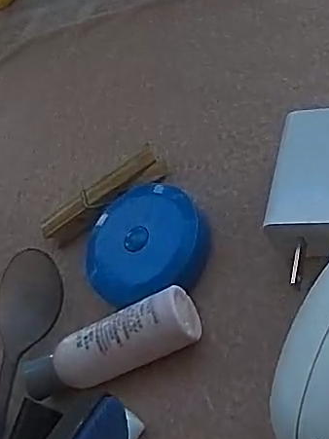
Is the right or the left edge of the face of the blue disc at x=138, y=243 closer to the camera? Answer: The right edge
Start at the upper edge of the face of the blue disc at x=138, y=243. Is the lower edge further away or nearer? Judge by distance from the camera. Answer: Nearer
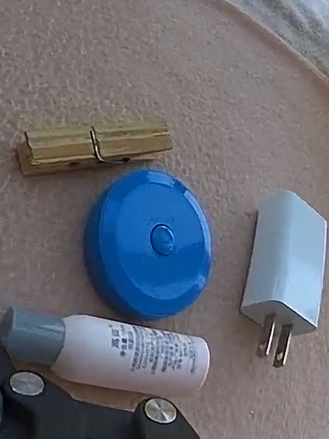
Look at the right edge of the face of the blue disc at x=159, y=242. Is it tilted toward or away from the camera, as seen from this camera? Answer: Away from the camera
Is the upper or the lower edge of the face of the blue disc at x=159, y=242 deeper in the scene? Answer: The upper edge
